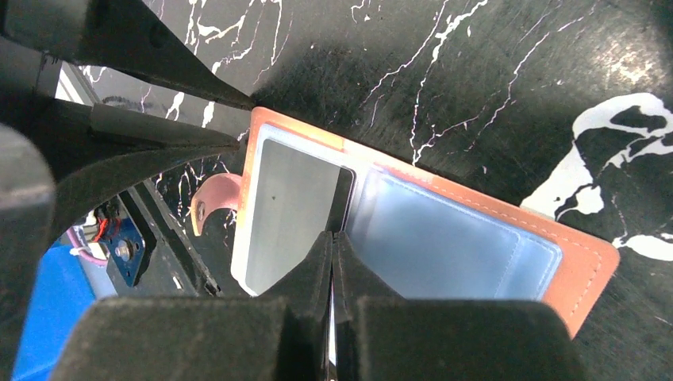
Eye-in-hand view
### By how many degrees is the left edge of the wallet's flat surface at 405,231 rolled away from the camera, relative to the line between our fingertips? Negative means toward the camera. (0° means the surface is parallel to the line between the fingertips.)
36

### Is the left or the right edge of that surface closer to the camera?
right

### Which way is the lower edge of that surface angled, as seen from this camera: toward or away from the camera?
away

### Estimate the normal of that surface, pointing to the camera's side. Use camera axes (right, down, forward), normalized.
x=-0.58, y=0.14, z=-0.80

